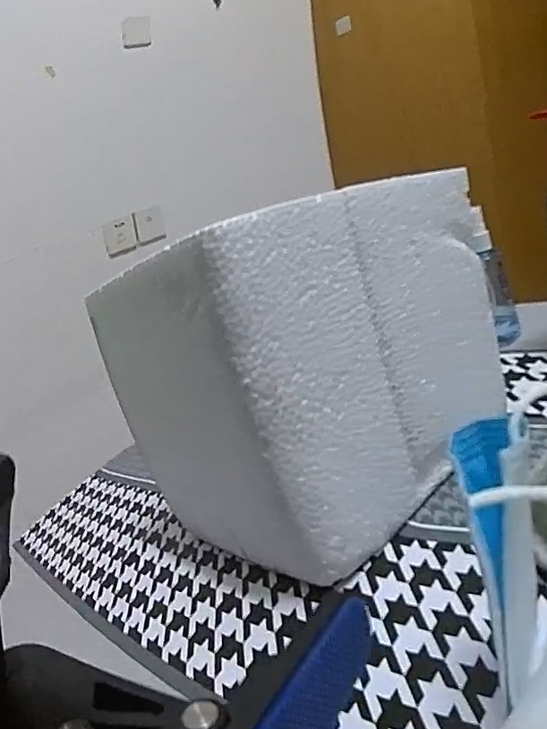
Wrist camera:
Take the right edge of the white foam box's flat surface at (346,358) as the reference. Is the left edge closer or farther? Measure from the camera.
closer
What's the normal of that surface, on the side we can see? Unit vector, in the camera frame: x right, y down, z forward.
x=0.57, y=-0.02, z=-0.82
